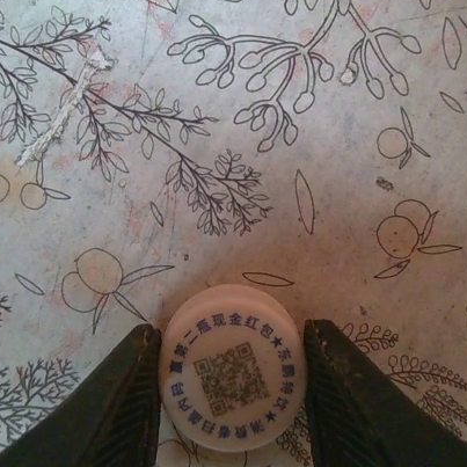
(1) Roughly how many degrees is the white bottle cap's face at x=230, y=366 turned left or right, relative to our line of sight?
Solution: 0°
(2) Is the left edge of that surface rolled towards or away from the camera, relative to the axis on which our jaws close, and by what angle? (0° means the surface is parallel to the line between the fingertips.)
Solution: 0°
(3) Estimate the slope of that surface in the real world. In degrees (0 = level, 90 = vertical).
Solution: 1°
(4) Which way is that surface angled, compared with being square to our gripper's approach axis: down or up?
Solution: Up
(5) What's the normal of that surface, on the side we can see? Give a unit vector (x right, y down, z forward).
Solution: x=0.02, y=0.06, z=-1.00
